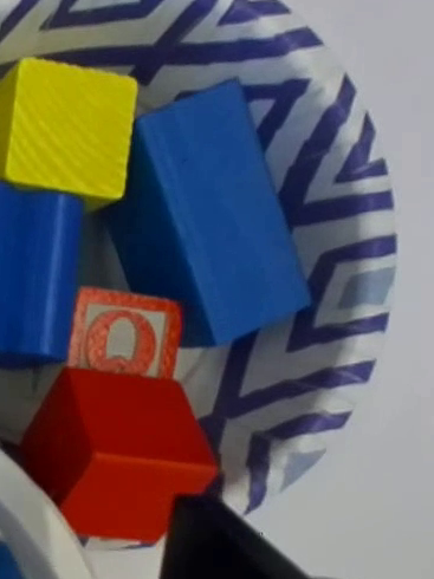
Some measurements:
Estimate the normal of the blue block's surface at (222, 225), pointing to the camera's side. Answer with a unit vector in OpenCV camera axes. (0.57, -0.08, -0.81)
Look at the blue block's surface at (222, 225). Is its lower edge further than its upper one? No.
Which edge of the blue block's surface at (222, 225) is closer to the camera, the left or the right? The left edge.
